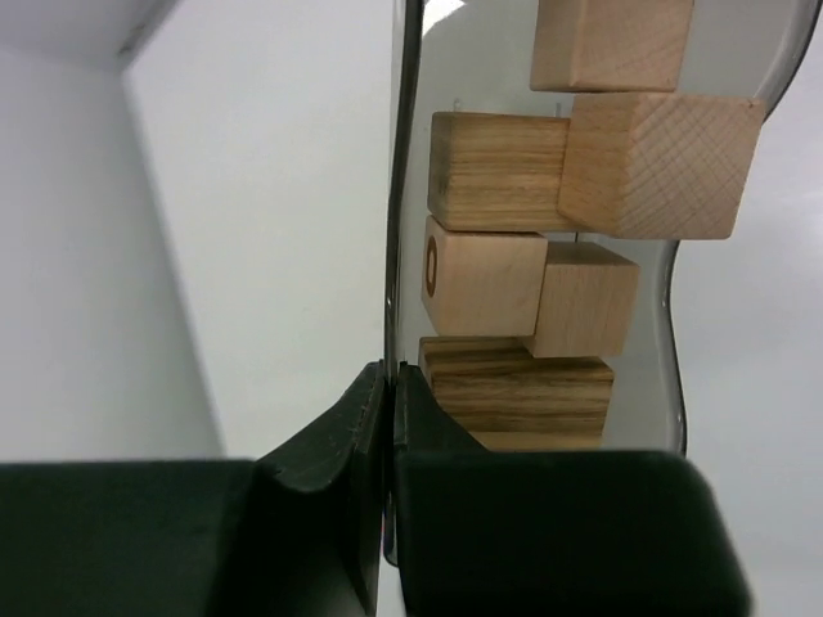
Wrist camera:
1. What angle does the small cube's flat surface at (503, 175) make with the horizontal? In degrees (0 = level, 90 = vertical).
39 degrees
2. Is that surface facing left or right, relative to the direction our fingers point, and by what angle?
right by 2 degrees
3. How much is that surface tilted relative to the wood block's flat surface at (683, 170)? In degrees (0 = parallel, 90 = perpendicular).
3 degrees
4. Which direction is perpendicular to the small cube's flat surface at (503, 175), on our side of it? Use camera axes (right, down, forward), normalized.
(0.03, 0.28, -0.96)
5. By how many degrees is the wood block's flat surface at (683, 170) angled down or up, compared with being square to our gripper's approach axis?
up by 34 degrees
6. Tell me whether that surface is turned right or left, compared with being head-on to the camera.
right
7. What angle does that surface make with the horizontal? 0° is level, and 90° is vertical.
42 degrees
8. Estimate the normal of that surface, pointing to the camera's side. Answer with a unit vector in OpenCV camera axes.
(0.08, 0.28, -0.96)
